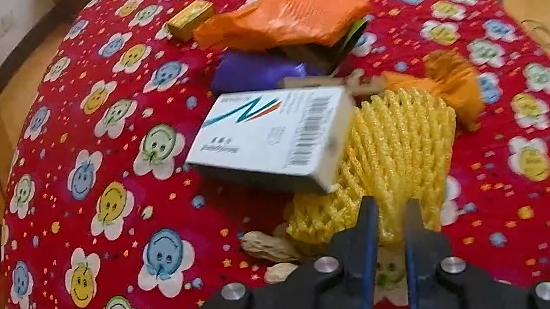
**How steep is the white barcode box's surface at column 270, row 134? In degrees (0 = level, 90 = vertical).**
18 deg.

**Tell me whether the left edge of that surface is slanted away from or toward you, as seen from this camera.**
Away from me.

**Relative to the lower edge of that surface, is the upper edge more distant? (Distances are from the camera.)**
Yes.

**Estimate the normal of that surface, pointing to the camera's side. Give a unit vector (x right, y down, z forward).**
(-0.43, -0.51, -0.74)

